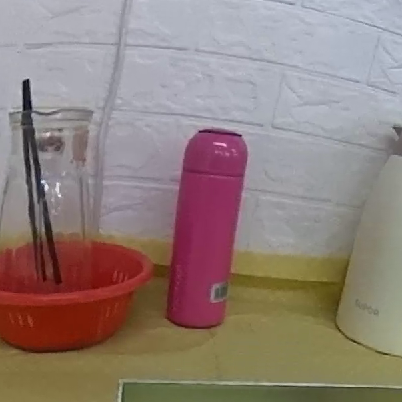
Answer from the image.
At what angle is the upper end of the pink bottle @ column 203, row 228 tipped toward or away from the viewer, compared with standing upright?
away by 3°

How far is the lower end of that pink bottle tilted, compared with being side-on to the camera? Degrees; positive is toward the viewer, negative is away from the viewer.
-10

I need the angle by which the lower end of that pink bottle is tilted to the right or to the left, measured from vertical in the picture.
left by 7°

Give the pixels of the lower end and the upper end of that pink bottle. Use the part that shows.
column 194, row 328 and column 217, row 129

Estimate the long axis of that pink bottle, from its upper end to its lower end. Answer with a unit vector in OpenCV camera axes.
(-0.10, 0.99, 0.11)

